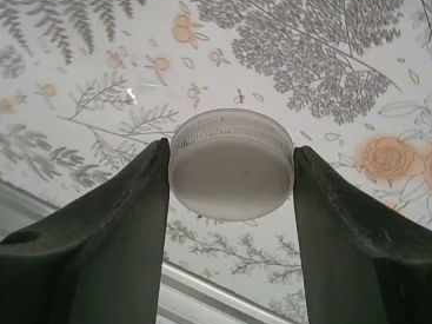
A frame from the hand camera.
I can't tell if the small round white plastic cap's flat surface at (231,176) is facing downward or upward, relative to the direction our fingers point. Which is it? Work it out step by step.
Normal (right, down, forward): [-0.02, 0.61, -0.79]
Fingers: [0.03, -0.85, 0.53]
Result: upward
